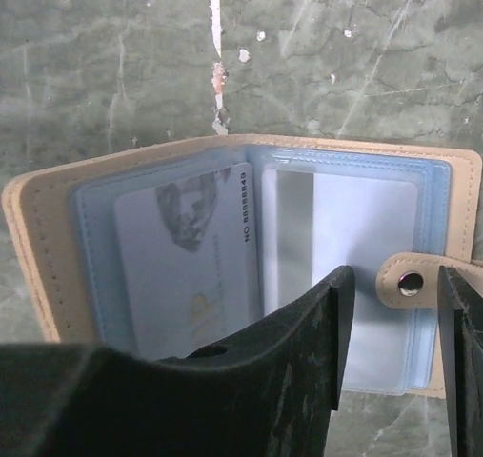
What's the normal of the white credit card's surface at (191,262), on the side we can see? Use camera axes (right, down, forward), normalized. (0.80, 0.15, -0.58)
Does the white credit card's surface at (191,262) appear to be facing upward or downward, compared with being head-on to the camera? down
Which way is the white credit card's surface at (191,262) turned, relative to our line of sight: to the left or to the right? right
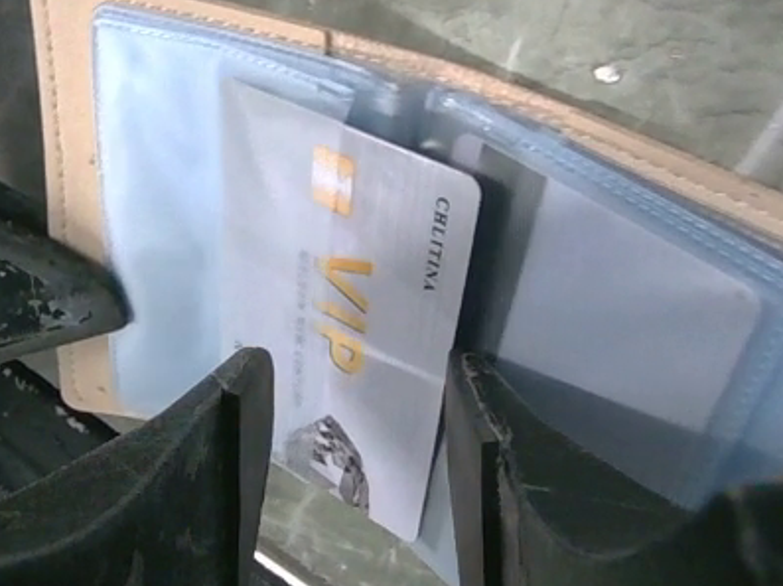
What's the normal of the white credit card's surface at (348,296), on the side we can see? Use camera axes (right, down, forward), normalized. (-0.55, 0.42, -0.72)
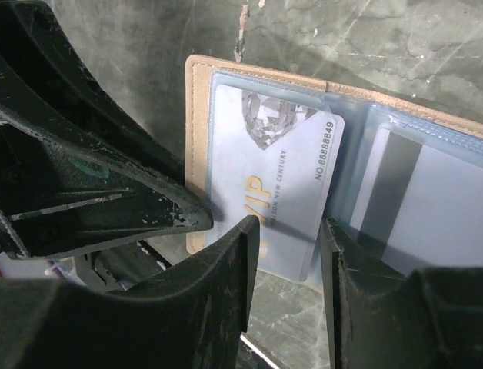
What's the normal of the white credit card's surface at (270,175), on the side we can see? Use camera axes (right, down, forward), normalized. (-0.50, 0.42, -0.75)
